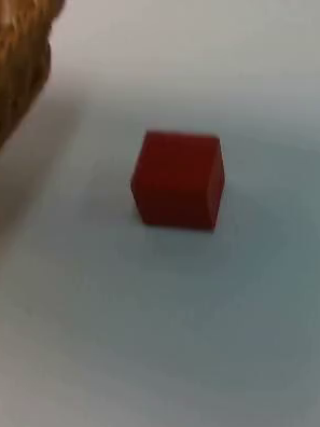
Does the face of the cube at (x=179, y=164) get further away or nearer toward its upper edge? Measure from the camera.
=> further away
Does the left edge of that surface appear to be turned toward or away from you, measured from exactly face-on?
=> away
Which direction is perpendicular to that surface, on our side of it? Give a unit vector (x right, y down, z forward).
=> [-0.16, -0.61, -0.78]
